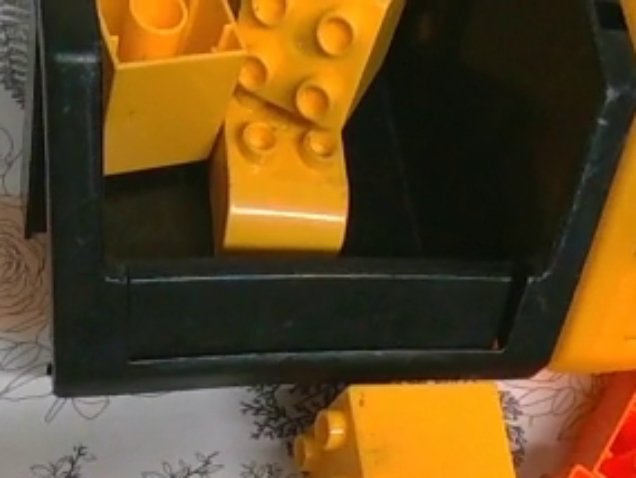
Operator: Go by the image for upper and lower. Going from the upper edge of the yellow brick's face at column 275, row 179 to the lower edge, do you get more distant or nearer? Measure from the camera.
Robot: nearer
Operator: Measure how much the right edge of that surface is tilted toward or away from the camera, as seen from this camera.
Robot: away from the camera by 16°
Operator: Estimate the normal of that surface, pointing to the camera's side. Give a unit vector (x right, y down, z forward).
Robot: (0.29, -0.35, -0.89)
